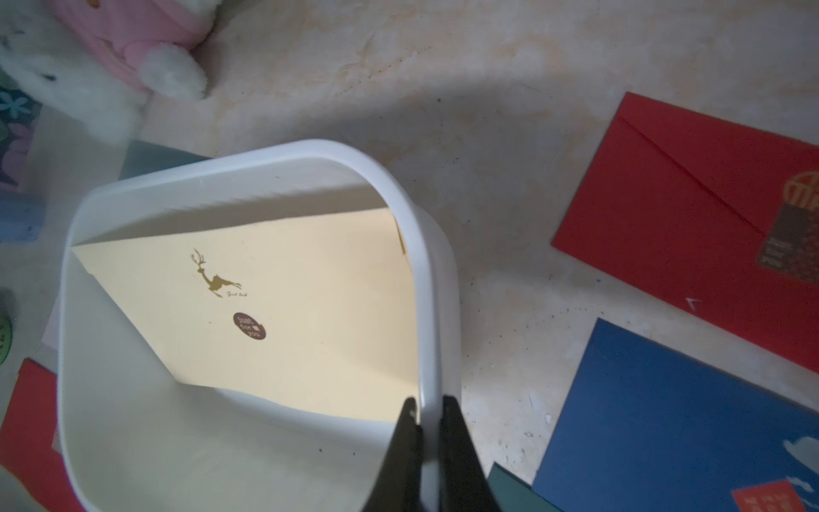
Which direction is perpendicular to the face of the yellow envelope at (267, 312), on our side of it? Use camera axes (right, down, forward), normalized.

x=-0.28, y=0.44, z=-0.86

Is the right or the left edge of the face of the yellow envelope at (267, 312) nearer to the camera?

Right

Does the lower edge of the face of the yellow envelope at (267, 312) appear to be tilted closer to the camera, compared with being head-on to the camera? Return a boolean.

False

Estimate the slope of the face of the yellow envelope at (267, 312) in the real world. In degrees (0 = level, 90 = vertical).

33°

